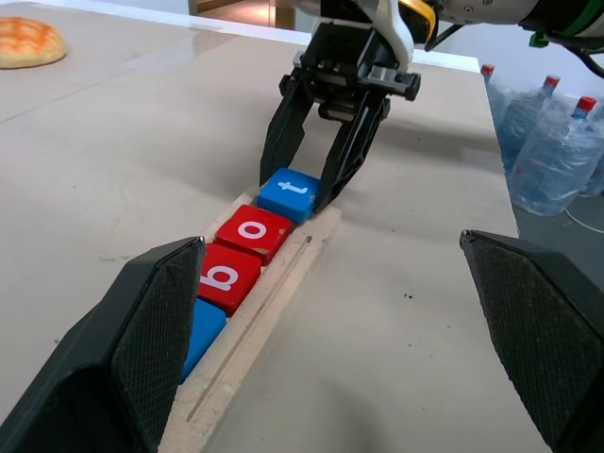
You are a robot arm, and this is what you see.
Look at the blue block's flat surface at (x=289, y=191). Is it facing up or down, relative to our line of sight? up
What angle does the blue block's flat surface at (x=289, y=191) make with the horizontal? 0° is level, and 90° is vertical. 7°
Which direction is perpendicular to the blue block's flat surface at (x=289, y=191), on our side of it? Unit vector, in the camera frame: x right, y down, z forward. x=0.07, y=-0.70, z=-0.71
